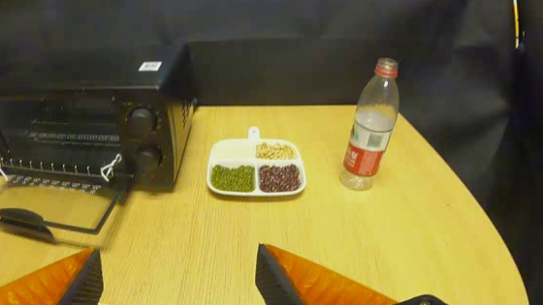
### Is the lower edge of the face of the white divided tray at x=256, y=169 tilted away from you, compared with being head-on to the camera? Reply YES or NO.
NO

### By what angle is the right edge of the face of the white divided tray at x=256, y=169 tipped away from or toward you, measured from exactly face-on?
3 deg away

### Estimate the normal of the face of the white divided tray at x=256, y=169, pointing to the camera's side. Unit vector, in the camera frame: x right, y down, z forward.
[0.06, -0.80, -0.59]

